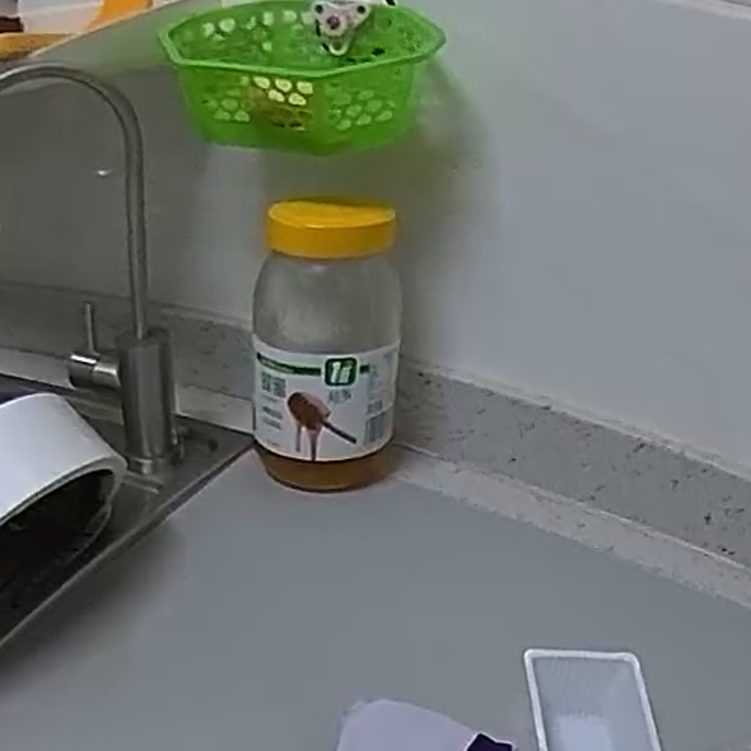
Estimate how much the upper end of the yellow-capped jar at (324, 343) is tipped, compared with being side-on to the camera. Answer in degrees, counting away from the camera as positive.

-17

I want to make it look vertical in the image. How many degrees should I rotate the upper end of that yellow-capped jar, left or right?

Turn it right by 2°.

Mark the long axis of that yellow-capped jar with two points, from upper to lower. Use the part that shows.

(321, 198) and (329, 490)

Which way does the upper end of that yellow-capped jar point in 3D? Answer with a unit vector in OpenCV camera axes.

x=-0.02, y=-0.95, z=-0.31

